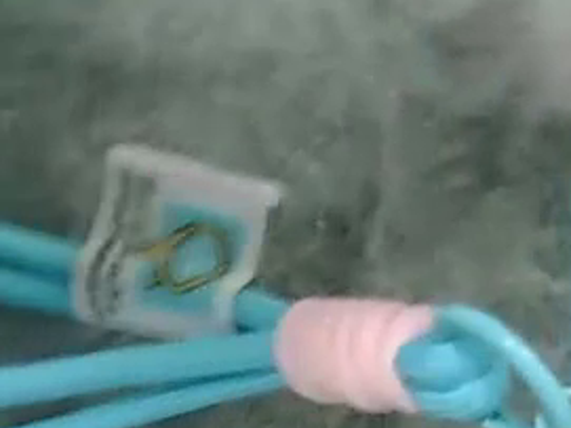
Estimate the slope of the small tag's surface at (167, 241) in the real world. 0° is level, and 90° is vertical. 7°
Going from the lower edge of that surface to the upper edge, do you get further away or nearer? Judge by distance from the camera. further away
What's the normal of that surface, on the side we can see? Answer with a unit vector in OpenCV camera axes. (0.13, -0.26, -0.96)
